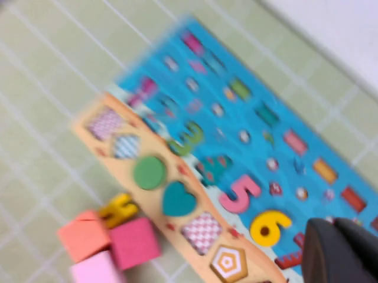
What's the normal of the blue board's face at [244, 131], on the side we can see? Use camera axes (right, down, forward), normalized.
x=-0.05, y=-0.23, z=-0.97
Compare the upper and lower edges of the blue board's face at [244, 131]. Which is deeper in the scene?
upper
